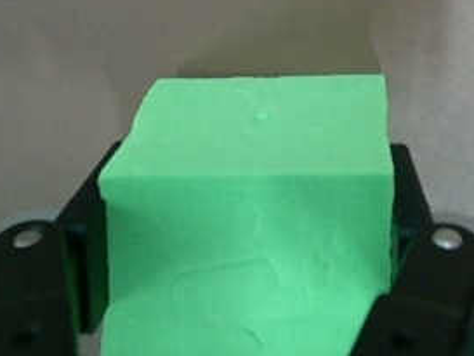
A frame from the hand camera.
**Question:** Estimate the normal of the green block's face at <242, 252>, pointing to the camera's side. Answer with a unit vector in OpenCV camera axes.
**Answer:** [-0.13, 0.30, -0.95]

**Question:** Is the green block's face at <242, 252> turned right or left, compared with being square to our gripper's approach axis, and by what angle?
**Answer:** left by 2 degrees

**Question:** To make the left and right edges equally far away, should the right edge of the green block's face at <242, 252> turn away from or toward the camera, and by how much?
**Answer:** turn it away from the camera by 7 degrees

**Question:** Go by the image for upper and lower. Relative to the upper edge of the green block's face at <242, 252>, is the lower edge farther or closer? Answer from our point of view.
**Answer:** farther

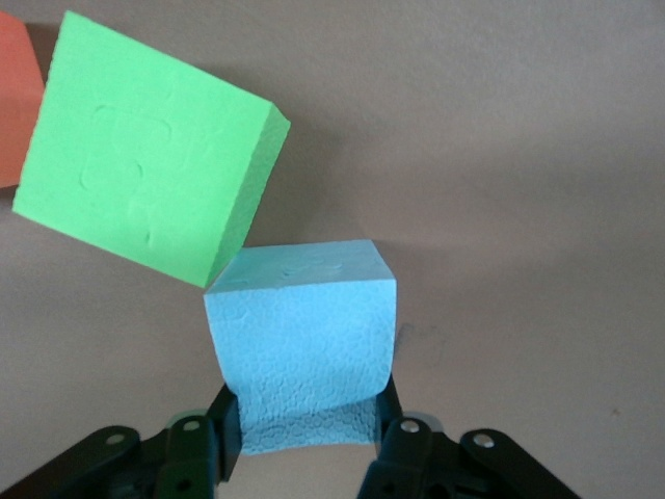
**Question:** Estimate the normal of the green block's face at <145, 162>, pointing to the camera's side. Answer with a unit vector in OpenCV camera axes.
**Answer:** [0.02, 0.23, -0.97]

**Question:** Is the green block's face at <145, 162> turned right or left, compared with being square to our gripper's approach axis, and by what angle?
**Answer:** right by 2 degrees

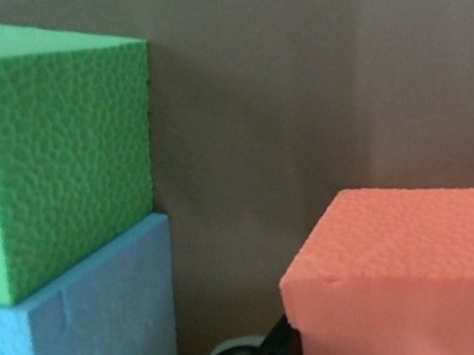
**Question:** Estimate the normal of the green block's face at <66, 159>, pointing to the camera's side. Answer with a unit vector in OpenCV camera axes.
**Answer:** [0.92, 0.11, -0.38]

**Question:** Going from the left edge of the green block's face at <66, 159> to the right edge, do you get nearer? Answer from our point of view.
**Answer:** no

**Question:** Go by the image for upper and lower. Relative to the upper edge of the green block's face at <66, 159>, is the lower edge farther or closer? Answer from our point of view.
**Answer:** farther

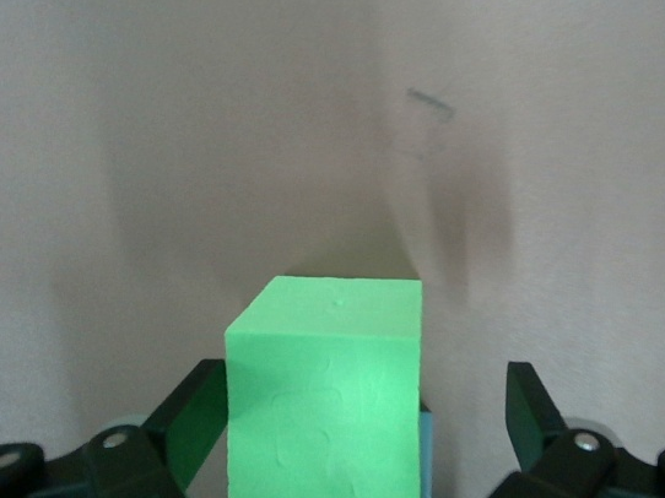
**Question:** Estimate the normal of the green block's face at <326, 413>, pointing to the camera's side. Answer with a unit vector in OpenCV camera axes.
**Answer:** [-0.18, 0.18, -0.97]

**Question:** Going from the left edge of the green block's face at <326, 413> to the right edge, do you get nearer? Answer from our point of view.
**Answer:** yes

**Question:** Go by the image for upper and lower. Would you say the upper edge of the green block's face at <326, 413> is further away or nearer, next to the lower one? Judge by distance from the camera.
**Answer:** nearer

